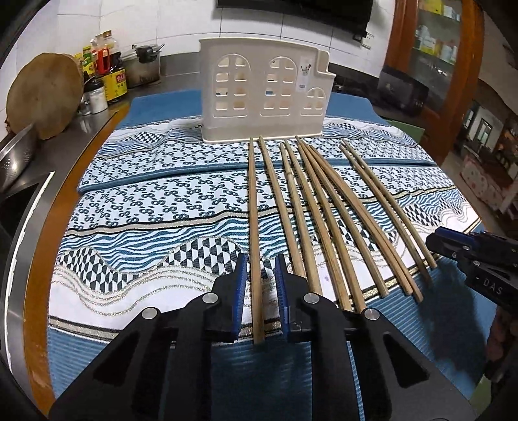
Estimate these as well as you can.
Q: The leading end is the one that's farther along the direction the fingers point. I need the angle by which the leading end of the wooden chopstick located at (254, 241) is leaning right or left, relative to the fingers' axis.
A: 3 degrees left
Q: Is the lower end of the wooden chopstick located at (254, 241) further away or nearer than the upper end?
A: nearer
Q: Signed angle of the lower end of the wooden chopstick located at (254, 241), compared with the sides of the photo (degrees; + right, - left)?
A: 2
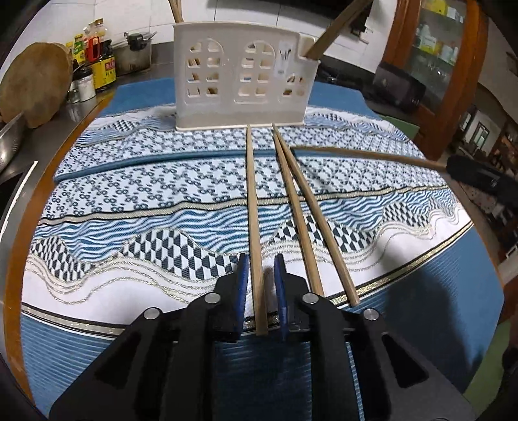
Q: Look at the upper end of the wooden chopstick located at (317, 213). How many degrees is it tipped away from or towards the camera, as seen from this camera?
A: 36 degrees away
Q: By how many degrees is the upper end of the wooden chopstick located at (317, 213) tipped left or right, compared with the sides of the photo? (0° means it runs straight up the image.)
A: 25 degrees left
